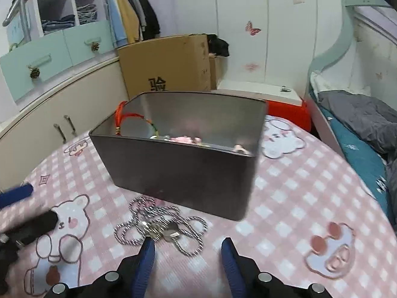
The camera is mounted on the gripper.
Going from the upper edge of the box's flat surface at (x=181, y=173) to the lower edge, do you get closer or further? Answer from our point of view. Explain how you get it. Normal (right, down, forward): x=-0.35, y=0.58, z=-0.74
Result: further
